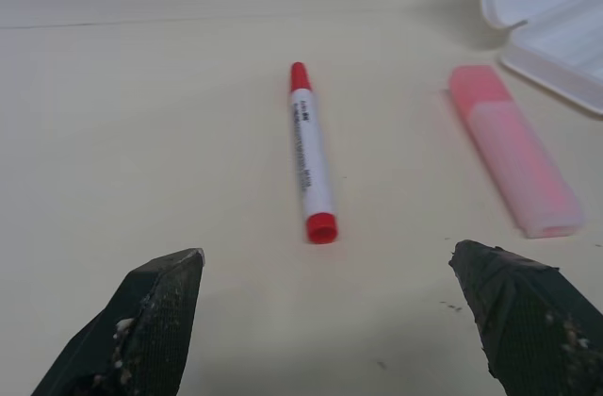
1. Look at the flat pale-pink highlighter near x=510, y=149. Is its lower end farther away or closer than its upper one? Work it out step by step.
Ends: lower x=563, y=237; upper x=459, y=65
Axis, upper to lower (right, down, forward): [0.16, 0.80, -0.57]
Result: closer
